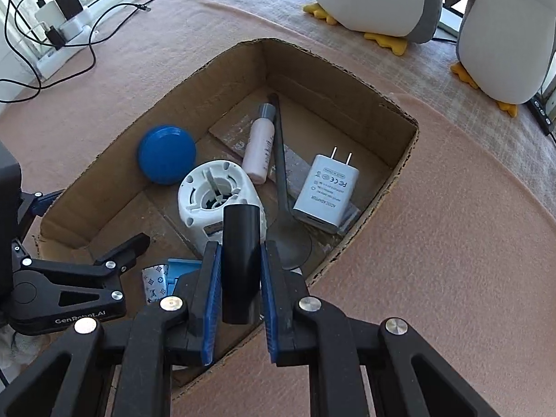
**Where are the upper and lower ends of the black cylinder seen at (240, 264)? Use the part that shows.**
(241, 204) and (239, 324)

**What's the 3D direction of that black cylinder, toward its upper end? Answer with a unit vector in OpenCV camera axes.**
x=-0.02, y=-0.97, z=0.23

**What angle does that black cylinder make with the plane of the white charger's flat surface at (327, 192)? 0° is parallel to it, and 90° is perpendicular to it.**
5 deg

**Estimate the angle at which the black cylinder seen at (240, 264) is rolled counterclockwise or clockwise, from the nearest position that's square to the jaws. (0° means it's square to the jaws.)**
clockwise by 1 deg

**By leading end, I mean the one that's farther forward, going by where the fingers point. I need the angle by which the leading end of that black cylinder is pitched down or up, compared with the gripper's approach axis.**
up by 55 deg

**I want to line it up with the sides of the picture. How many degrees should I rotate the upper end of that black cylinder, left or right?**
turn it left by 1 deg

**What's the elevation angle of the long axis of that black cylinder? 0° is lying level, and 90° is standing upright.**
7 deg

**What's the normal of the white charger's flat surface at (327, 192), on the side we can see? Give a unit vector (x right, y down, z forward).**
x=-0.05, y=-0.31, z=-0.95

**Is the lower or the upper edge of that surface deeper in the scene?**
the upper edge

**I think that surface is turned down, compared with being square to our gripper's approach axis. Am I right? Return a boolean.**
false

